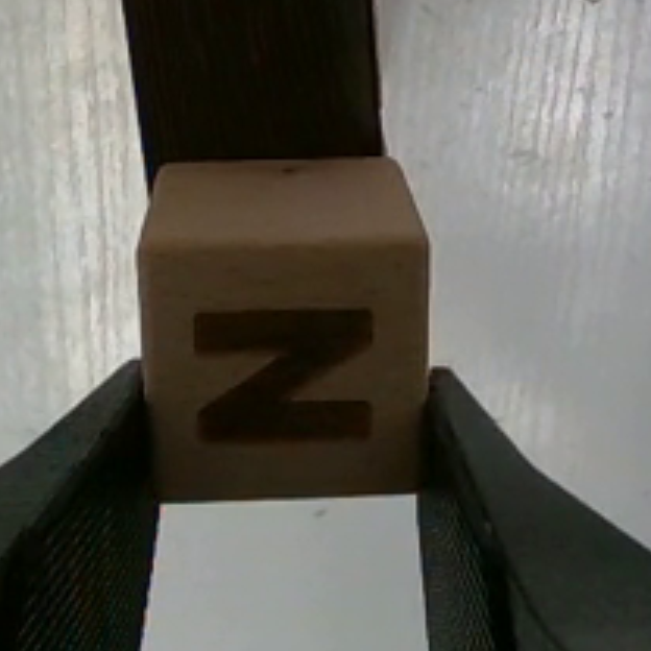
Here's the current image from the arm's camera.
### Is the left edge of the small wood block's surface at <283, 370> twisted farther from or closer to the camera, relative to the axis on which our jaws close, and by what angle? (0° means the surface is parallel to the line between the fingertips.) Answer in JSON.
{"direction": "closer", "degrees": 2}

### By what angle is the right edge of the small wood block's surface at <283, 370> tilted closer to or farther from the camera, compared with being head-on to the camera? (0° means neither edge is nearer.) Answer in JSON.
{"direction": "closer", "degrees": 2}

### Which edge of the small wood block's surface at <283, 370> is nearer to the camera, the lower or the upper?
upper

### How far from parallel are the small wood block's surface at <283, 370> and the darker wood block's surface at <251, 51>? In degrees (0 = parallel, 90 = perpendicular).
1 degree

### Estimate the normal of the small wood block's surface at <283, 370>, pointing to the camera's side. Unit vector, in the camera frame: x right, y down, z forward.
(0.01, 0.37, -0.93)

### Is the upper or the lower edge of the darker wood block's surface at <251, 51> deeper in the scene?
lower

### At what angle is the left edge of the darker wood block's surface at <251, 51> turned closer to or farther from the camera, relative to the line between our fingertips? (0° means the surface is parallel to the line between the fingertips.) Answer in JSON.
{"direction": "closer", "degrees": 1}

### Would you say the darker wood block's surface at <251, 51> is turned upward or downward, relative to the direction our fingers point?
up

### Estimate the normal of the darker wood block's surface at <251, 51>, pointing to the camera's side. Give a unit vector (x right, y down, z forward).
(-0.01, 0.38, -0.92)

